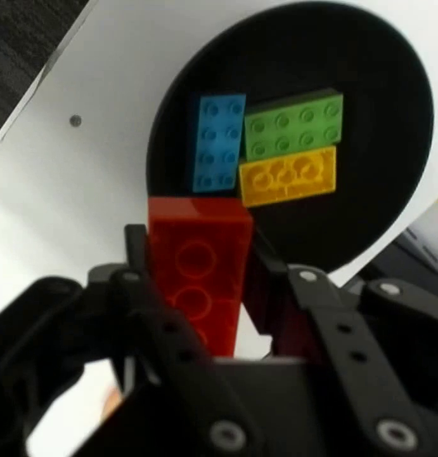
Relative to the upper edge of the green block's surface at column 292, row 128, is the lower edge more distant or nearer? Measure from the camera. more distant
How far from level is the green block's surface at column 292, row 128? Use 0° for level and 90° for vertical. 3 deg
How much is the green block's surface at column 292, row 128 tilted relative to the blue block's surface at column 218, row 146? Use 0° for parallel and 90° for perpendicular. 12 deg
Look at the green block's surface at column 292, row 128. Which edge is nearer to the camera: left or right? the left edge
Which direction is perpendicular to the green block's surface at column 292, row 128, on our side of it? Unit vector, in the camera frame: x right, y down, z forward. x=0.25, y=0.38, z=-0.89
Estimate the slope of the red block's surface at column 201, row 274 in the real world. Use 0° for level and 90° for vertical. 8 deg
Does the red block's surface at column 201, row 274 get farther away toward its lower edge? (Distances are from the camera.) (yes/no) yes
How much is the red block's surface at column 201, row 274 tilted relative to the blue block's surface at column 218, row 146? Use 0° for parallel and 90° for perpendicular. 18 deg
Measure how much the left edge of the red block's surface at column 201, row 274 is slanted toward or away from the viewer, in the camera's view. 7 deg toward the viewer
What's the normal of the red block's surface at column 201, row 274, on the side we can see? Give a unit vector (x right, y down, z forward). x=0.15, y=0.35, z=-0.92
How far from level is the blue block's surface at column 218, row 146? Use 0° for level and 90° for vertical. 10 deg
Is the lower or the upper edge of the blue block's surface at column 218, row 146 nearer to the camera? the upper edge
